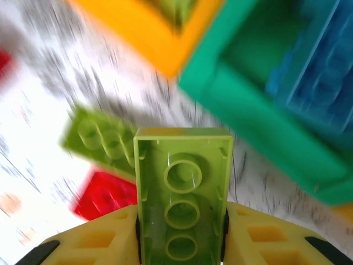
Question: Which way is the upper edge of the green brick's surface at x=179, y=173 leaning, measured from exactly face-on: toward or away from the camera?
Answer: Toward.

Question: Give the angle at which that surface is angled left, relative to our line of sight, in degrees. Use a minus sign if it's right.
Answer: -2

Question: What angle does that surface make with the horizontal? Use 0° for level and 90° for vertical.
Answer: 16 degrees.

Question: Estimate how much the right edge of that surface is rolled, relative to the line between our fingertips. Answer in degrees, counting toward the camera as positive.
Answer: -2

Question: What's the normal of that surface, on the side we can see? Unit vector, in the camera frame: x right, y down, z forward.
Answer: [0.02, 0.24, -0.97]

